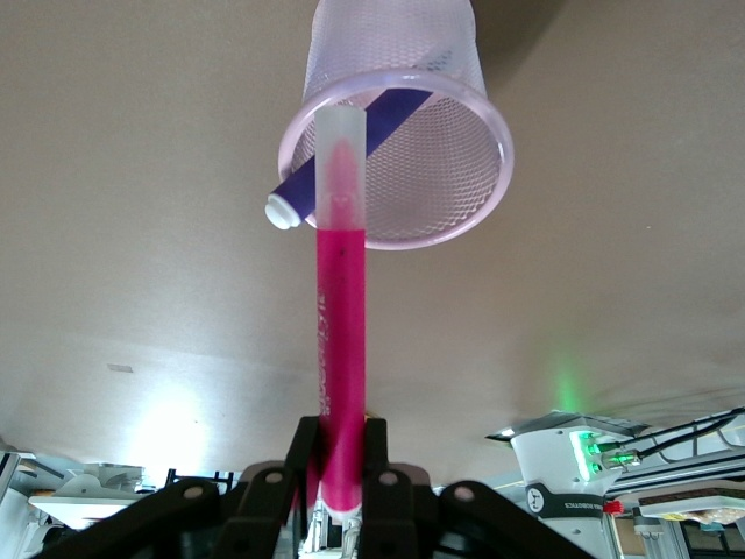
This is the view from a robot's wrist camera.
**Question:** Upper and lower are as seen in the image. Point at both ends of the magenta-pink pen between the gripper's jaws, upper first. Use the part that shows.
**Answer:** x=341, y=106 and x=343, y=518

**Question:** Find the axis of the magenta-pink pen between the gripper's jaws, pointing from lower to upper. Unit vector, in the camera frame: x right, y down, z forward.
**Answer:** x=0.00, y=-0.99, z=-0.13

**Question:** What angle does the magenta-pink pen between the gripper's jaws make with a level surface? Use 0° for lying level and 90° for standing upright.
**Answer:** 49°.

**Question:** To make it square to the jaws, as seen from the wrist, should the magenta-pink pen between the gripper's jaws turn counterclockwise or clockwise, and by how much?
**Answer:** Turn it counterclockwise by 1°.

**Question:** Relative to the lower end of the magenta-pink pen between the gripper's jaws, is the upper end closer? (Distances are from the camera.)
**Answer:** Yep.

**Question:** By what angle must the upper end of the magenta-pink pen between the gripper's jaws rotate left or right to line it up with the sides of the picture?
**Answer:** 0°.

